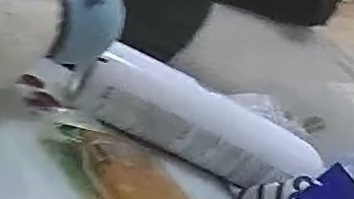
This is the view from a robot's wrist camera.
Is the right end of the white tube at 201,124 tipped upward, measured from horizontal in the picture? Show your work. Ends: right 316,185; left 83,70
Result: nope
